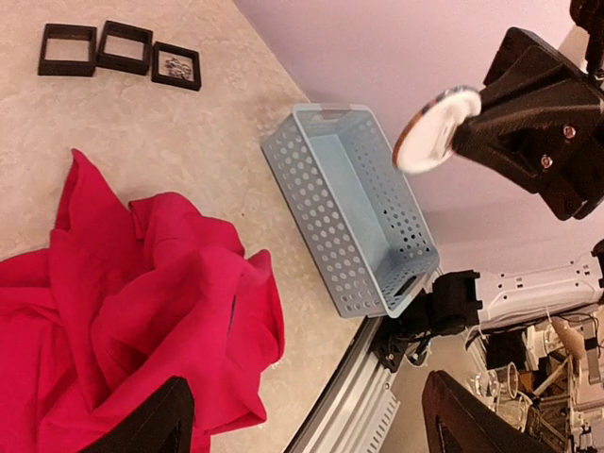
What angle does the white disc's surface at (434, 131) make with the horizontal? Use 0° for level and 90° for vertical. 65 deg.
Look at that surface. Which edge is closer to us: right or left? The left edge.
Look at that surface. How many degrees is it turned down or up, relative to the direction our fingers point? Down by 28 deg.
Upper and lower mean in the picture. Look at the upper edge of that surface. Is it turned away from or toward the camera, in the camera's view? Toward the camera.
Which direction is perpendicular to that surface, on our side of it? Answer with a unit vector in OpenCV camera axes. (0.42, 0.72, -0.55)
